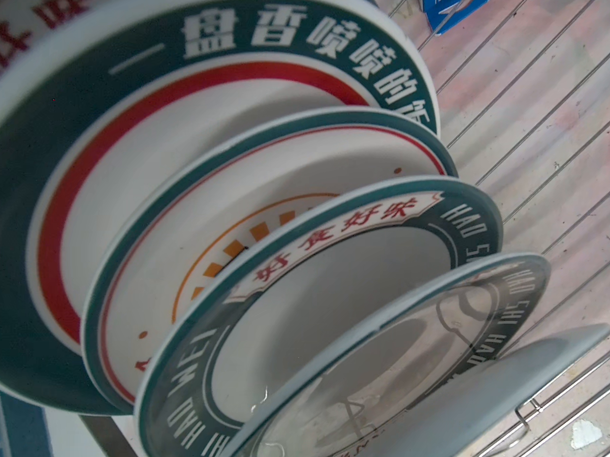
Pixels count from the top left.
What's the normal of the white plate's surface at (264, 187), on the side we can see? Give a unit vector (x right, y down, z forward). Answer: (0.31, 0.61, -0.73)
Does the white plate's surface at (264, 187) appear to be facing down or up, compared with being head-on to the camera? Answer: down
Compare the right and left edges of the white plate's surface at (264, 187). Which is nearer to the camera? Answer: left
